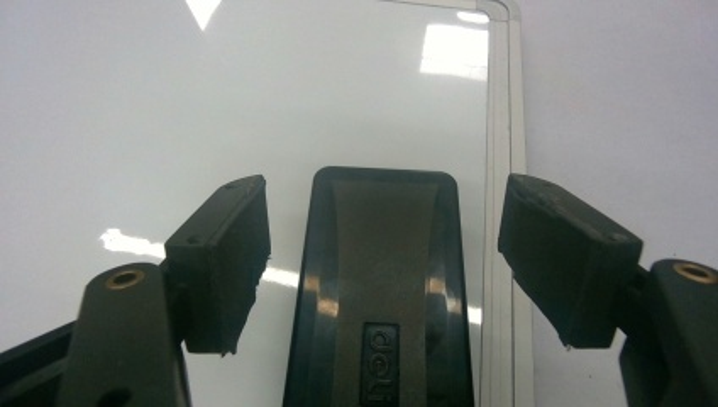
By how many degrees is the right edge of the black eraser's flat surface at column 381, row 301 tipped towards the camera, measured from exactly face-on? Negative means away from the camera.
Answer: -5
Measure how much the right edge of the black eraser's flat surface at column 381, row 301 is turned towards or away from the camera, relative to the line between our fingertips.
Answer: away by 1 degree
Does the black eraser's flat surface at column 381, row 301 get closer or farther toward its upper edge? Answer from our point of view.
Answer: farther
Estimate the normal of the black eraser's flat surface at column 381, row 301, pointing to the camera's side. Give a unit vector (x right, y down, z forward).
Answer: (0.03, -0.48, -0.88)
